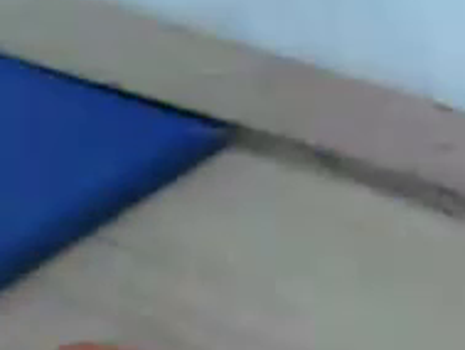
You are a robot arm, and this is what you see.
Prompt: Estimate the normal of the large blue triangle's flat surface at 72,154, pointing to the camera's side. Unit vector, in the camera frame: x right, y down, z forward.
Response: [-0.52, -0.03, -0.86]

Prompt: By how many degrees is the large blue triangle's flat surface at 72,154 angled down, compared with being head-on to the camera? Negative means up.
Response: -2

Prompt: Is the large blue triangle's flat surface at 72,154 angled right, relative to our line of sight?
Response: no

